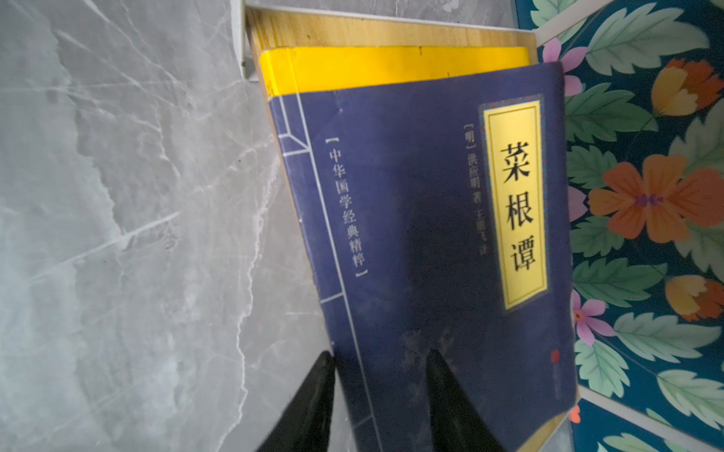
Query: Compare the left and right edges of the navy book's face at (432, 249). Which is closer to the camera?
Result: the left edge
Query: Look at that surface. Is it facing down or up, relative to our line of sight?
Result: down
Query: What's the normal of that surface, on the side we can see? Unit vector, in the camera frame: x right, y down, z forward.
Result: x=0.33, y=0.12, z=-0.94
